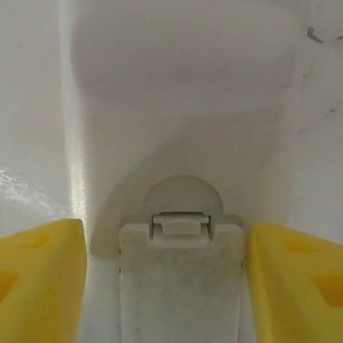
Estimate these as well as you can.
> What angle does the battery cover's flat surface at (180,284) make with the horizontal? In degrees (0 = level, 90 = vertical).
2 degrees.
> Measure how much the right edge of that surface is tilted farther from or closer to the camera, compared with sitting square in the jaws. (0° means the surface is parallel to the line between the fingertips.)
0 degrees.
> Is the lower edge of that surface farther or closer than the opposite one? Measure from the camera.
Farther.
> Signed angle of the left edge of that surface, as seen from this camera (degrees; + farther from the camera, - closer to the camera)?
-2
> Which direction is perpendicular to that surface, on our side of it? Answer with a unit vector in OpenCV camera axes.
[0.01, 0.50, -0.87]
